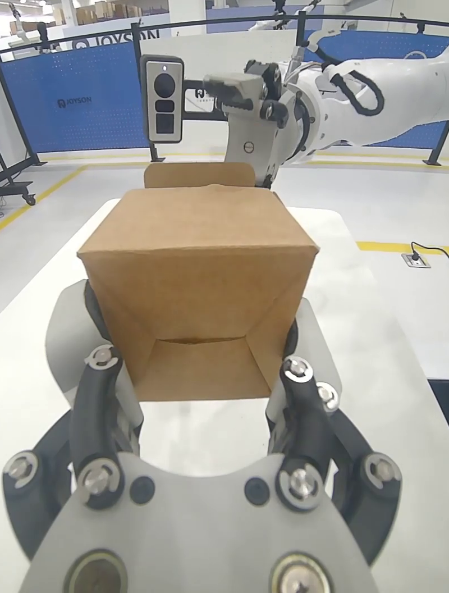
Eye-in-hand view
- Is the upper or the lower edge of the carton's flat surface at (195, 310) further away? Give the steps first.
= Normal (right, down, forward): x=0.09, y=0.55, z=-0.83
Result: lower
